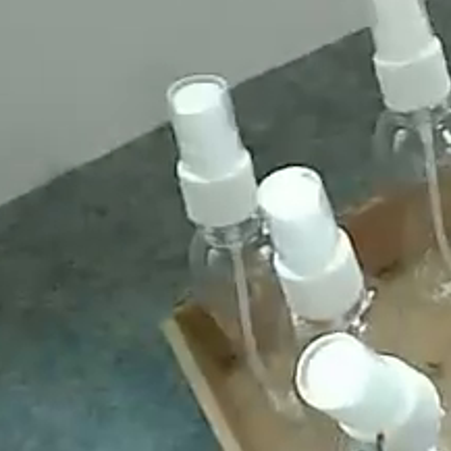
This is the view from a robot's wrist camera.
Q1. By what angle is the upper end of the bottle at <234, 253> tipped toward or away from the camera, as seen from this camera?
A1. toward by 46 degrees

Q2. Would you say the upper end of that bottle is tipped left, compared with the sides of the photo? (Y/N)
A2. Y

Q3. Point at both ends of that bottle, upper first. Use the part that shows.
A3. <185, 77> and <280, 421>

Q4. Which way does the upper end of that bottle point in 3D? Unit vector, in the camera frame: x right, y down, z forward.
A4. (-0.19, -0.71, -0.68)

